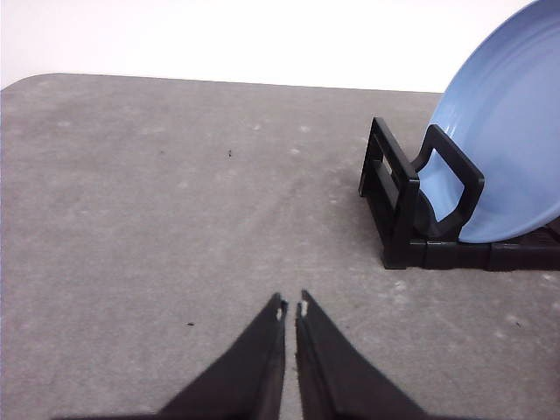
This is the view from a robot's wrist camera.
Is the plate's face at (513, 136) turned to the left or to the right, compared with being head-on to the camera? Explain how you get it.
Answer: Normal (right, down, forward): [-0.91, -0.32, -0.24]
Result: To the left.
